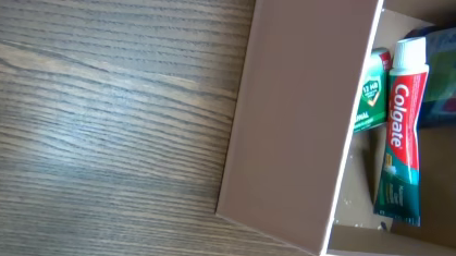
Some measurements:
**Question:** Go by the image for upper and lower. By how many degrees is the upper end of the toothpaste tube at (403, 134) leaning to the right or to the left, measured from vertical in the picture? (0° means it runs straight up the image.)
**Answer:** 5 degrees to the right.

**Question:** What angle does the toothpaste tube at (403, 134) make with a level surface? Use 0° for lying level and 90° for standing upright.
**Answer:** 10 degrees.

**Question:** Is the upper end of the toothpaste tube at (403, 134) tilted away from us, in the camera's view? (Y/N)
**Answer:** N

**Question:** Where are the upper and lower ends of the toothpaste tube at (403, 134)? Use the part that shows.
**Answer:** (411, 38) and (396, 224)

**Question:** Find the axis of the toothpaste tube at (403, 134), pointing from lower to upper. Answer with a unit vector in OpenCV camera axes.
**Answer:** x=-0.15, y=-0.94, z=-0.30

